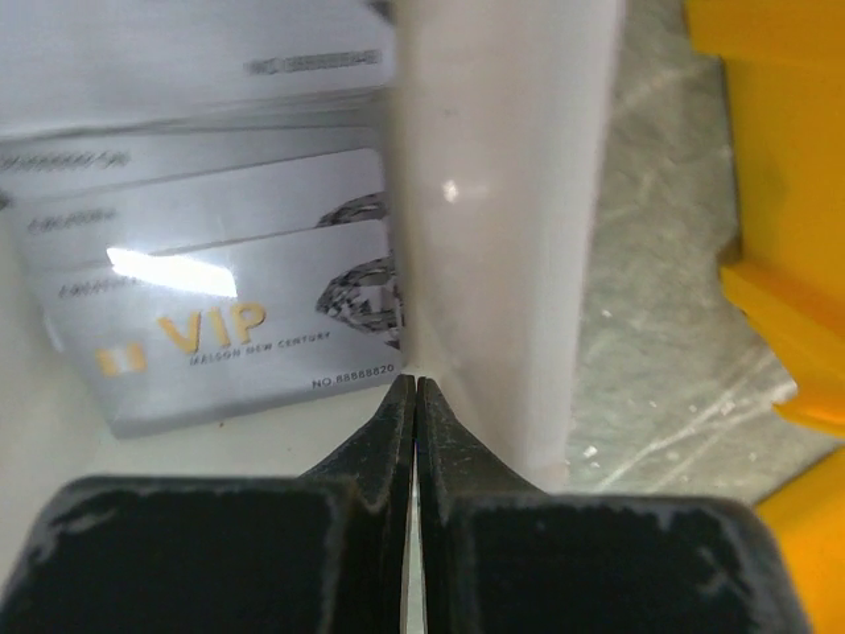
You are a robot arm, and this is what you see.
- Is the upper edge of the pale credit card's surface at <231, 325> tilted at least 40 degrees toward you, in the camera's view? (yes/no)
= No
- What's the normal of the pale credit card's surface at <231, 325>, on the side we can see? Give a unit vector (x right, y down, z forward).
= x=0.28, y=0.43, z=-0.86
